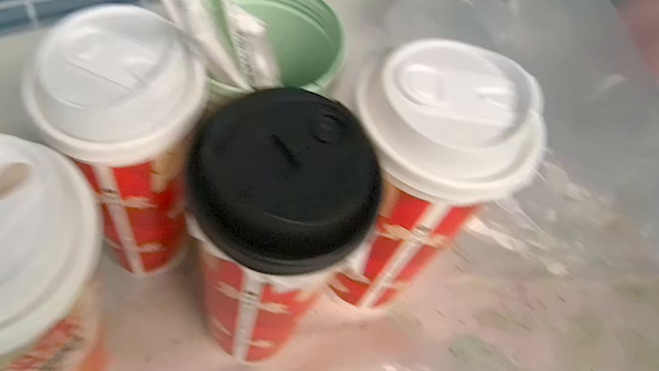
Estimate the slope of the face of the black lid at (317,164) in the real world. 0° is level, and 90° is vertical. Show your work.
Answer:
Normal (right, down, forward): (0.25, -0.59, -0.77)
Up: (0.21, -0.56, -0.80)
Result: 3 degrees.
